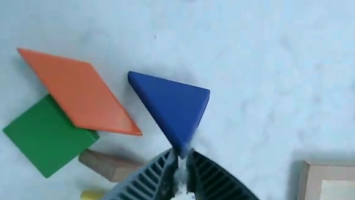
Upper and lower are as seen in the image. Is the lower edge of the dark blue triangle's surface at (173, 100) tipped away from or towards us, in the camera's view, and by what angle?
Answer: Towards us by 43°.
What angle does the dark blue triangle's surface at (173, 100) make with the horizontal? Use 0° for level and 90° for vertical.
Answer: 51°.
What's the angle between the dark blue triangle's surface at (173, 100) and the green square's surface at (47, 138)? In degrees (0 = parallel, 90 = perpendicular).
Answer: 51°.
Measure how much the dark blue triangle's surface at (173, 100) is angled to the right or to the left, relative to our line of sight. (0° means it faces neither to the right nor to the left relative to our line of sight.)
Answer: To the right by 9°.
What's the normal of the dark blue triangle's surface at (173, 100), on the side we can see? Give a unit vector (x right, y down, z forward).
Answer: (0.12, -0.68, -0.72)
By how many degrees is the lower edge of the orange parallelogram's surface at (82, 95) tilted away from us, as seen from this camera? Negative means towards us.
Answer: -8
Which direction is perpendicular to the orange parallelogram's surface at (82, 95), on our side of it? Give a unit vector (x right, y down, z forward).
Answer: (0.32, -0.13, -0.94)
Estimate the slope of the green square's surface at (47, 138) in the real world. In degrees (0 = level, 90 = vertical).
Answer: 1°.
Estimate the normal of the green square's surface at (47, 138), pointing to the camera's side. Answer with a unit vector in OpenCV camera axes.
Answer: (0.00, 0.12, -0.99)
